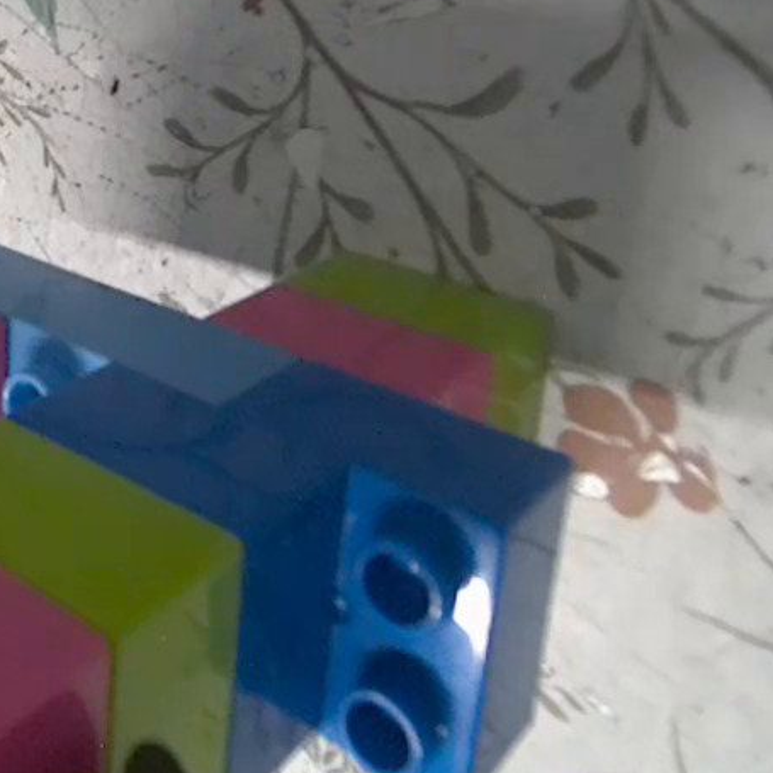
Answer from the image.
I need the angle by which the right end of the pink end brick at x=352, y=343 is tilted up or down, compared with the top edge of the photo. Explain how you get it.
Ends: right x=497, y=392; left x=219, y=297
Result: Down by 19°
